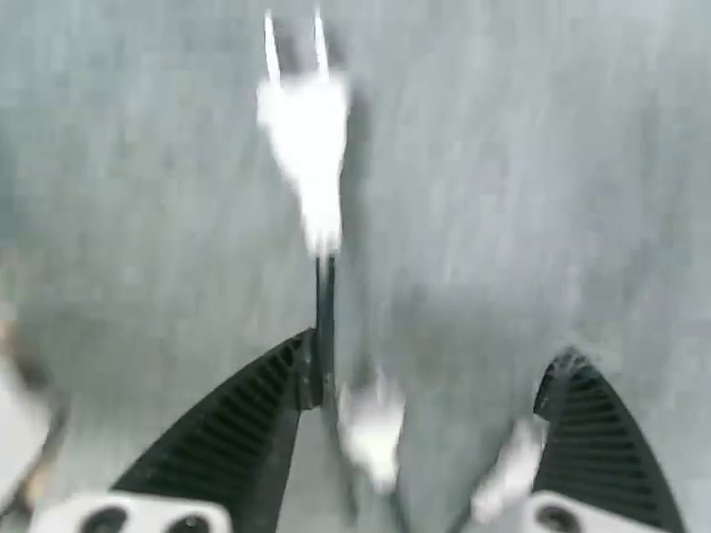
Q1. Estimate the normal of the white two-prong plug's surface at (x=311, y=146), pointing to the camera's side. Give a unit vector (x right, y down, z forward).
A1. (0.00, 0.42, -0.91)

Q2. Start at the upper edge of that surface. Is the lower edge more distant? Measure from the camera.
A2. yes

